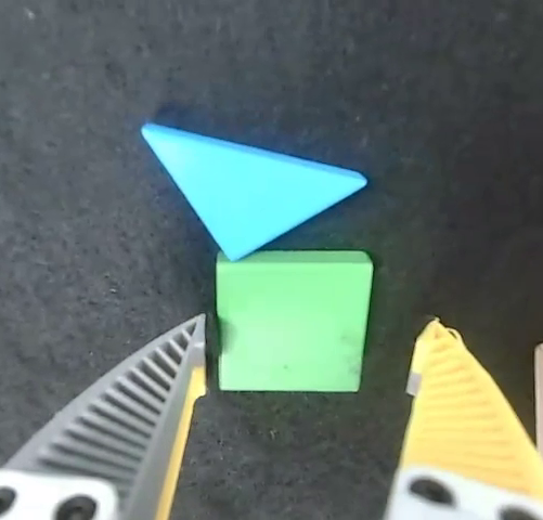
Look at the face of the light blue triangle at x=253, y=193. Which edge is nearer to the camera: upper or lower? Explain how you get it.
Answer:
Normal (right, down, forward): (0.05, 0.50, -0.86)
Result: upper
